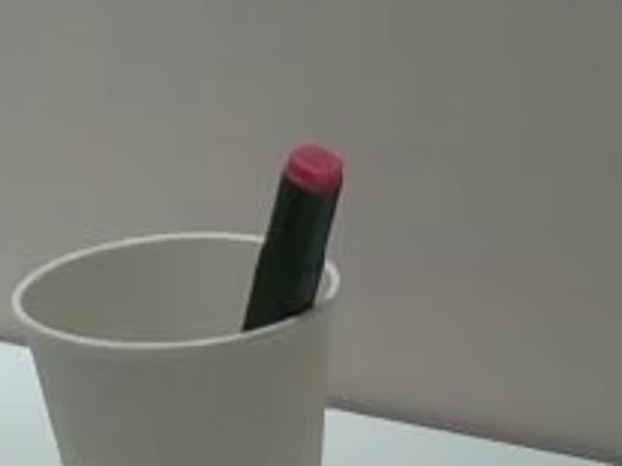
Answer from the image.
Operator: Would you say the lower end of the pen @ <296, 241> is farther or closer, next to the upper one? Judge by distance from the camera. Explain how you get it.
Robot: Ends: lower <270, 336>; upper <322, 146>
Axis, upper to lower (right, down, forward): x=-0.24, y=0.83, z=0.51
Result: Farther
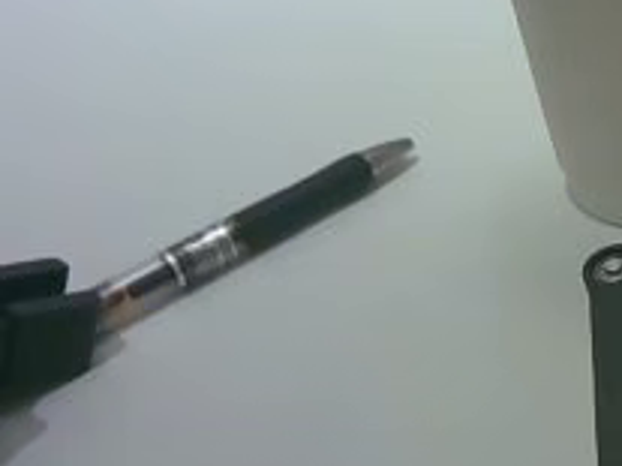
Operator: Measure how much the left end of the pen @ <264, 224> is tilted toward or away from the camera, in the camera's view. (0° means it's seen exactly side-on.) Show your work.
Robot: Ends: left <91, 316>; right <413, 145>
Axis, right to left (right, down, forward): x=-0.84, y=0.47, z=-0.28
Result: 15 degrees toward
